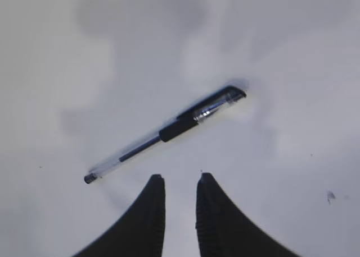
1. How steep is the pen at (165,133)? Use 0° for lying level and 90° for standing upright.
4 degrees.
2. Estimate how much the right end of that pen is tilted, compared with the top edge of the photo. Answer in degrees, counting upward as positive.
31
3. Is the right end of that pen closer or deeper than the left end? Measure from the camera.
Closer.
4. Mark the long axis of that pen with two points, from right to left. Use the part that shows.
(242,87) and (84,181)
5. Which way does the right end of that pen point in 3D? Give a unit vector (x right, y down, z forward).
x=0.77, y=-0.45, z=-0.45
